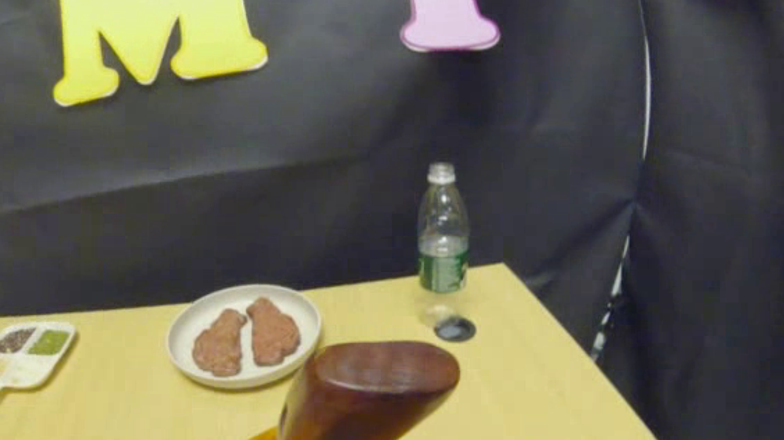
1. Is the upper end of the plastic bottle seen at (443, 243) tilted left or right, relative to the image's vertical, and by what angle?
1° right
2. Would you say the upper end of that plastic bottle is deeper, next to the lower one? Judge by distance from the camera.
No
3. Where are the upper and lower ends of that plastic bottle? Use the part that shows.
(442, 163) and (440, 324)
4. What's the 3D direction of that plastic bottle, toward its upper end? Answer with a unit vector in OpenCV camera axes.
[-0.02, -0.98, -0.21]
